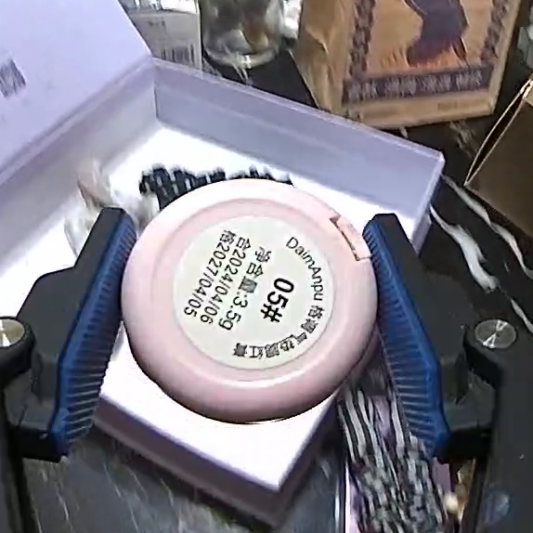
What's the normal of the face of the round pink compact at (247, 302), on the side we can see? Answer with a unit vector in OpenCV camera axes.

(0.03, -0.30, -0.95)

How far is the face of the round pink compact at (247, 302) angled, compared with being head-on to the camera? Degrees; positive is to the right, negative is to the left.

0

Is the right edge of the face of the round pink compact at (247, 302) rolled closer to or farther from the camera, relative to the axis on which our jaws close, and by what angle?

closer by 1°

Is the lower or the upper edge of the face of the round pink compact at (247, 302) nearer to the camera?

lower

